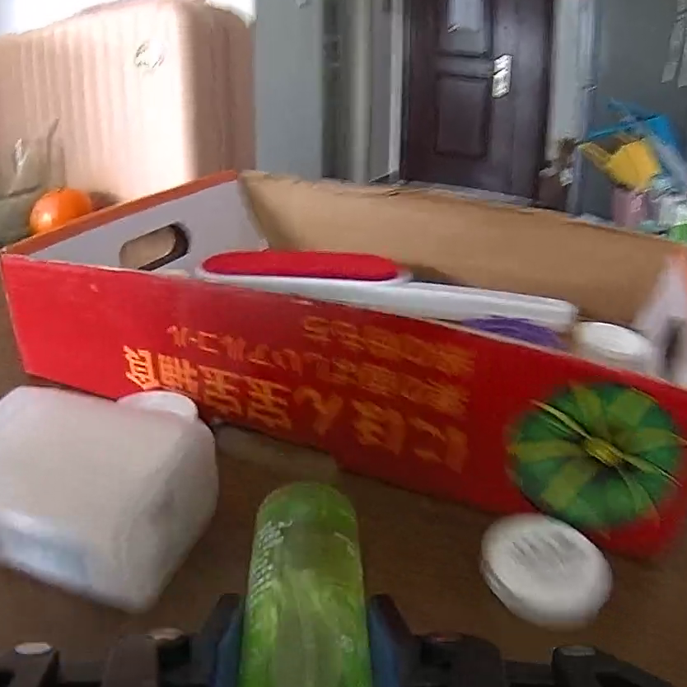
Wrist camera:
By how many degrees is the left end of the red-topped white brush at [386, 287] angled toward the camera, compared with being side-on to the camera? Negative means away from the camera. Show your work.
Ends: left [195, 263]; right [575, 324]
Axis, right to left (right, down, forward): [-0.99, -0.15, 0.07]
Result: -1

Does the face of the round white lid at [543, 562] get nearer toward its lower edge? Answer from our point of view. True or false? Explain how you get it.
Normal (right, down, forward): [-0.01, -0.87, -0.50]
Result: True.

